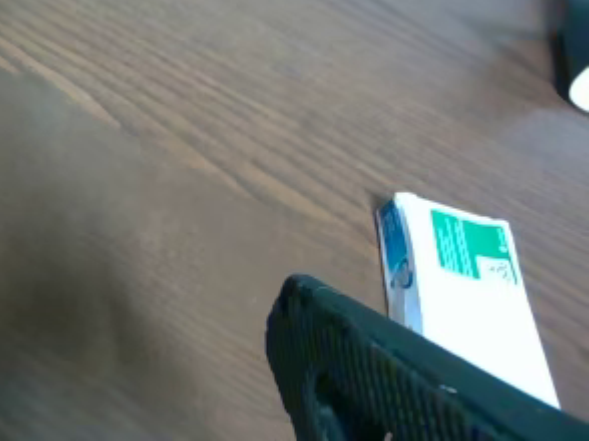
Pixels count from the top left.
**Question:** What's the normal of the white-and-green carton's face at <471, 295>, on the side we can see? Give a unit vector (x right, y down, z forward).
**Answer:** [0.42, -0.51, -0.75]

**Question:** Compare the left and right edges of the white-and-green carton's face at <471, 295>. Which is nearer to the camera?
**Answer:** the left edge

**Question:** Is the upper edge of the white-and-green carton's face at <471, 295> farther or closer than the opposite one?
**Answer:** farther

